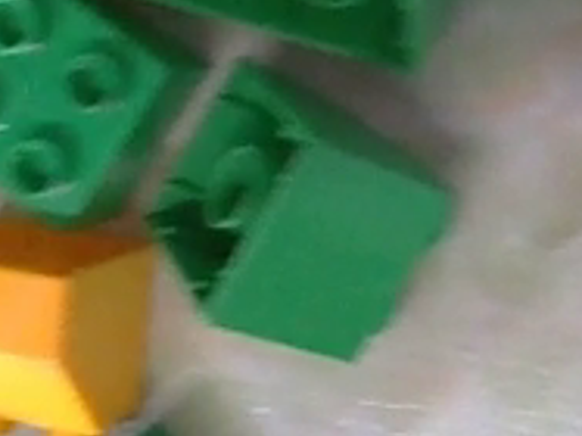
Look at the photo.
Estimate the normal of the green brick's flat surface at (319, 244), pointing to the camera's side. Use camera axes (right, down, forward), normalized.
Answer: x=0.38, y=0.49, z=-0.79
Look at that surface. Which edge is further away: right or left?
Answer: right
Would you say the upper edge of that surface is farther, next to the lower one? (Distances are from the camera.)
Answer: no
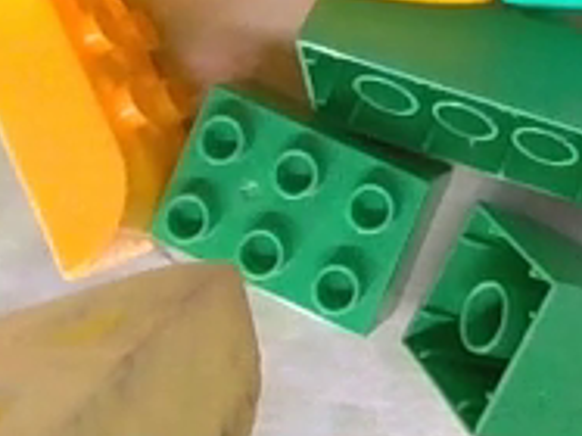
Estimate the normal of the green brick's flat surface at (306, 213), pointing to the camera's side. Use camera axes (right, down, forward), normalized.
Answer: x=-0.32, y=0.12, z=-0.94
